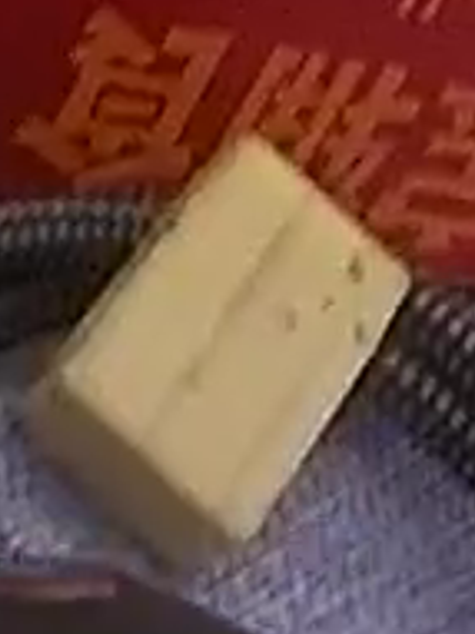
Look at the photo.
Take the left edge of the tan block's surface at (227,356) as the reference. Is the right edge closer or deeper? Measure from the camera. Deeper
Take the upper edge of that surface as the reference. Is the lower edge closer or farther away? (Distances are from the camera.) Closer
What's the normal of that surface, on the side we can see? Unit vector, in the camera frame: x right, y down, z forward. (0.50, -0.33, -0.80)
